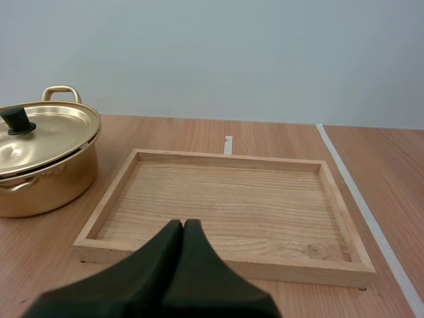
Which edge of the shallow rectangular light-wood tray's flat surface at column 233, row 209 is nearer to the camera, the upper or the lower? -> The lower edge.
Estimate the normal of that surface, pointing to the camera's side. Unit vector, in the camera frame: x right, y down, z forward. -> [0.01, -0.81, -0.58]
